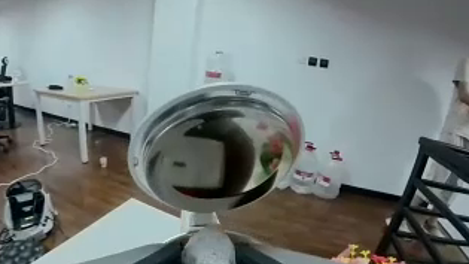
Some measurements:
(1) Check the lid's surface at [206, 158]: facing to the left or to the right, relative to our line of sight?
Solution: To the right
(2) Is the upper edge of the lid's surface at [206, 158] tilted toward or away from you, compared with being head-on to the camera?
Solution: Toward me
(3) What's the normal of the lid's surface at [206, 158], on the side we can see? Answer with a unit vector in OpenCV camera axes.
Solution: [0.22, 0.60, -0.77]
